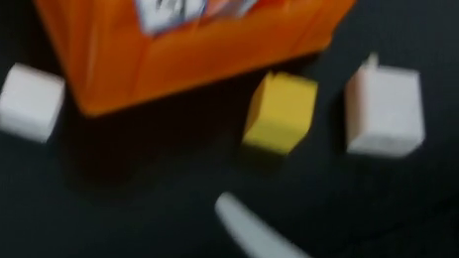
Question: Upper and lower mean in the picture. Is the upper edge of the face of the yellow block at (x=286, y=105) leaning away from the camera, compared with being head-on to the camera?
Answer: yes

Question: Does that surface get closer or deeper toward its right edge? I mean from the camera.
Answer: deeper

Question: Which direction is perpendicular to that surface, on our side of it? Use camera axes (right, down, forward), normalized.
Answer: x=0.26, y=-0.45, z=-0.85

